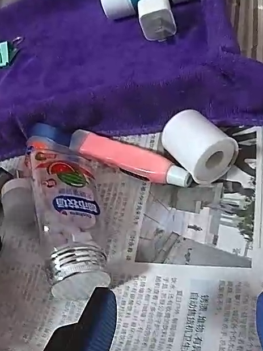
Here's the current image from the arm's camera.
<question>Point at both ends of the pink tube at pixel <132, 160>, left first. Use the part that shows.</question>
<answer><70, 138> and <195, 182></answer>
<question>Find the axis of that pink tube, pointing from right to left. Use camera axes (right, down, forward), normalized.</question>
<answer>x=-0.81, y=-0.31, z=0.50</answer>
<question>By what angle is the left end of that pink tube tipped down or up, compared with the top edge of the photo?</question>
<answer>Up by 20 degrees</answer>
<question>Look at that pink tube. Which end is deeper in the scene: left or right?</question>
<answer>Left</answer>
